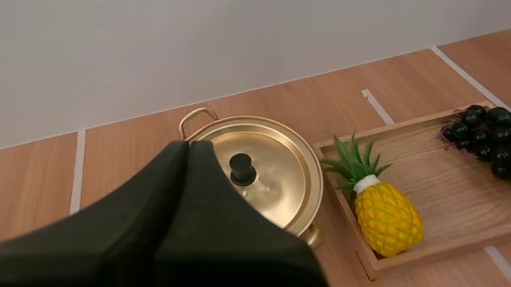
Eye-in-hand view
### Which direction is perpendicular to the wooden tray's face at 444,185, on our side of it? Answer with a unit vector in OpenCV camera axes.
[-0.04, -0.60, -0.80]

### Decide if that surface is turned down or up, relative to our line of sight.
Up

